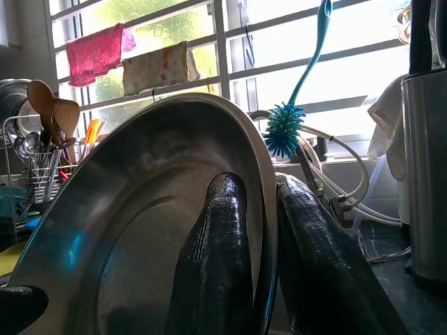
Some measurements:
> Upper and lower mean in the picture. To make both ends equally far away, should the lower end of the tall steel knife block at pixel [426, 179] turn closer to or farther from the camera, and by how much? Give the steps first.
Ends: lower [430, 288]; upper [423, 73]
Axis, upper to lower (right, down, forward): (0.05, 1.00, 0.04)
Result: turn it closer to the camera by 6 deg
